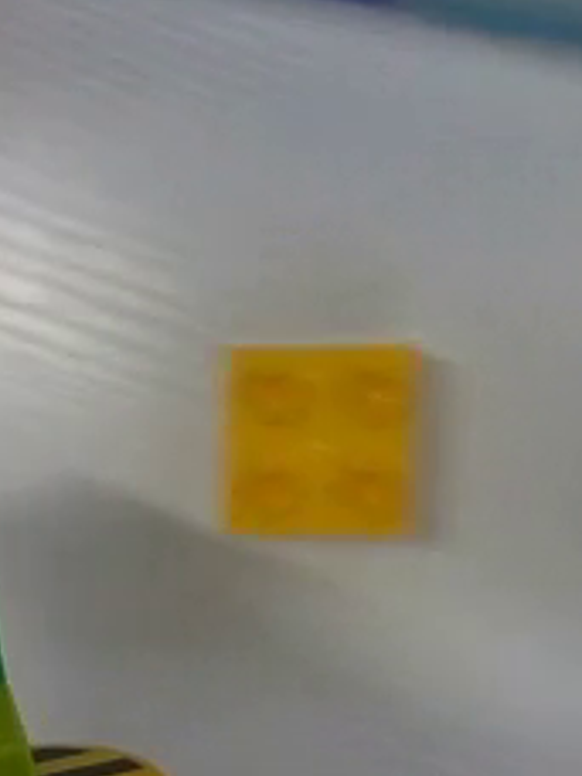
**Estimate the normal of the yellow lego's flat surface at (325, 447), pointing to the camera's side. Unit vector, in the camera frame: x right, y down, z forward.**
[-0.03, -0.07, -1.00]

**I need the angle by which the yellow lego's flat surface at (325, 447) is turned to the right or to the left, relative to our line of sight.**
0°

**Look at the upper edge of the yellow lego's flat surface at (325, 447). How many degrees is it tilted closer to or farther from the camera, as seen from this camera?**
2° farther

